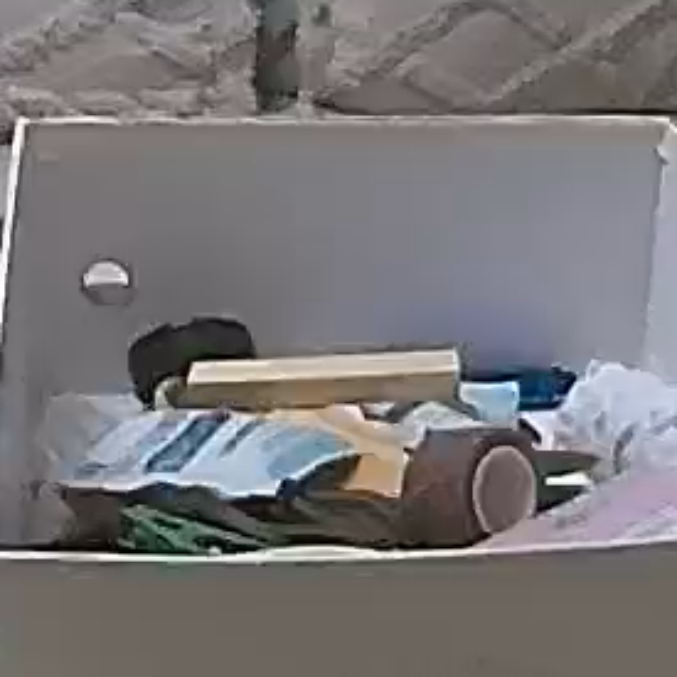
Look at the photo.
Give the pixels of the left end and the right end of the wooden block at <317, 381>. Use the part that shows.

<173, 387> and <462, 373>

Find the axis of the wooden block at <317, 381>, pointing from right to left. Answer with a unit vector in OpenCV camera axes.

(-1.00, 0.05, 0.05)

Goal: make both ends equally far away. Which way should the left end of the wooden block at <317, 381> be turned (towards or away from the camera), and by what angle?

Turn it 4 degrees towards the camera

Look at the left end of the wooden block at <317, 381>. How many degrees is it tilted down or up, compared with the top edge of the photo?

3 degrees down

